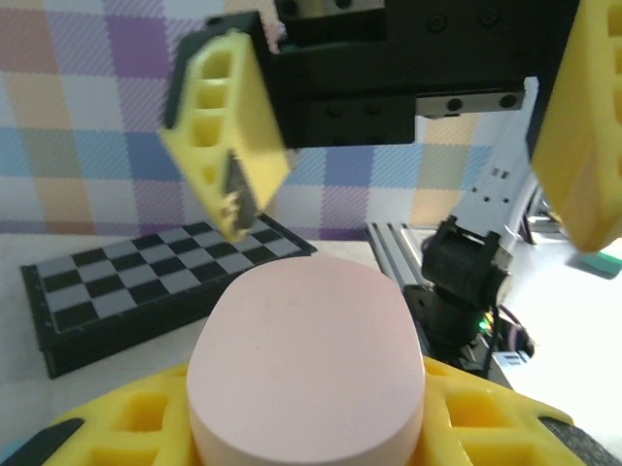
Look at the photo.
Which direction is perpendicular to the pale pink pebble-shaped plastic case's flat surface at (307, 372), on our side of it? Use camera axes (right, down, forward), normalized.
[0.00, -0.91, -0.41]

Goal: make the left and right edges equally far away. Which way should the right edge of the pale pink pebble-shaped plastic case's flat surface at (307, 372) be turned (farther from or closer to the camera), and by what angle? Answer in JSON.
{"turn": "none", "degrees": 0}

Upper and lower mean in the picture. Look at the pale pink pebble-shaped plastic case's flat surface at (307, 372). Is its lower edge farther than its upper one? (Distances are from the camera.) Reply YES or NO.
NO

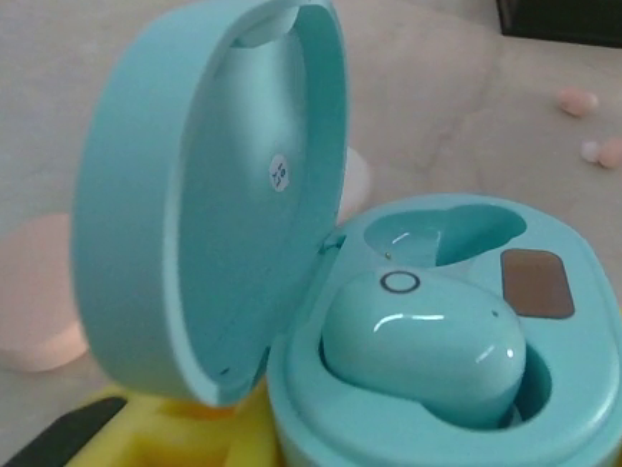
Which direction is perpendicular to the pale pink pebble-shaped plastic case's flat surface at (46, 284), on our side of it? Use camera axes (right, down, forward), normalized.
[-0.01, -0.56, -0.83]

